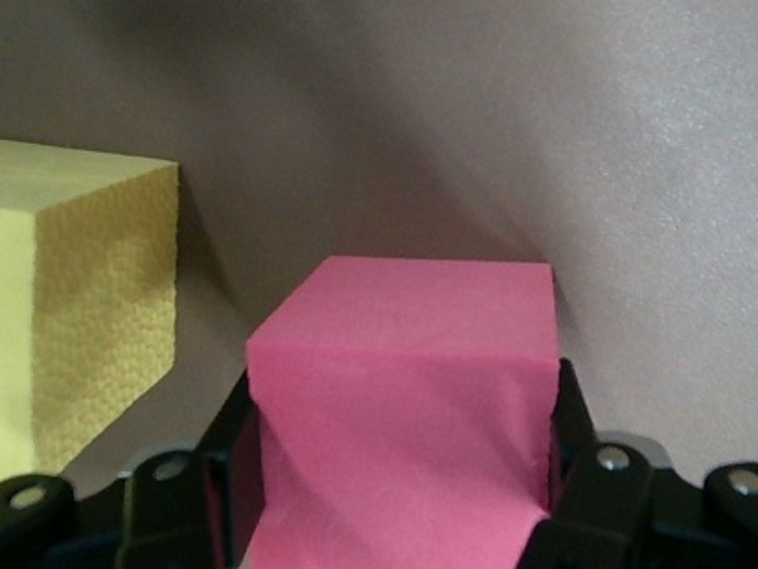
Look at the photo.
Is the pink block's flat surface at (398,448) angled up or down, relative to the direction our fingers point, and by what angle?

1° down

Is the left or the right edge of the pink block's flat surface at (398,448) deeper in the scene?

the left edge

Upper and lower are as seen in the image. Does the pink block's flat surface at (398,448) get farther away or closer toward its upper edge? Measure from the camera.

closer

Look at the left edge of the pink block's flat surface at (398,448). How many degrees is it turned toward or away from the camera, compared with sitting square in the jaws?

4° away from the camera

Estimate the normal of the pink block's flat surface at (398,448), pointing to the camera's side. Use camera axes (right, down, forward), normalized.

x=-0.17, y=0.34, z=-0.92

